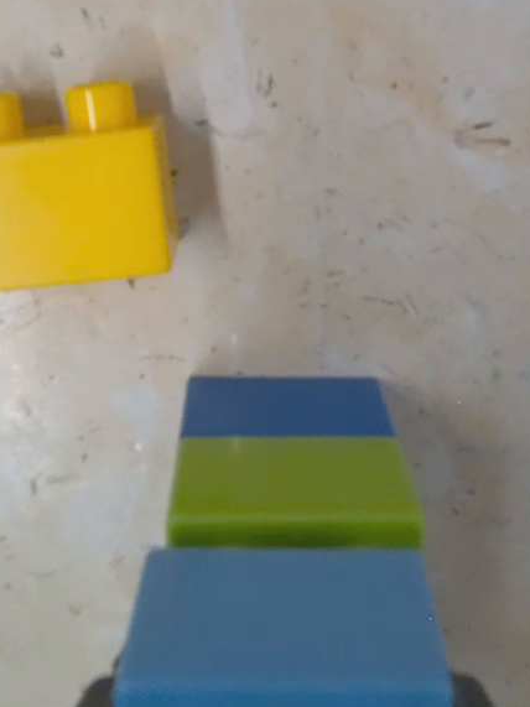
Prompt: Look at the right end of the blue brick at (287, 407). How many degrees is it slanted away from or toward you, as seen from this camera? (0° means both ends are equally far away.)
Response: 2° away from me

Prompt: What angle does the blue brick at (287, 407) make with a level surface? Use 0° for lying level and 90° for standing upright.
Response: 0°

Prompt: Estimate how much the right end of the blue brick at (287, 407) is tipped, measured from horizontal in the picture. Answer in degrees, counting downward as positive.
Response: -1

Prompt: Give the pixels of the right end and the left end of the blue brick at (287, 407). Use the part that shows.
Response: (392, 406) and (181, 409)

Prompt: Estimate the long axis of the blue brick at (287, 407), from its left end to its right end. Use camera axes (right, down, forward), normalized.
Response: (1.00, -0.01, 0.01)

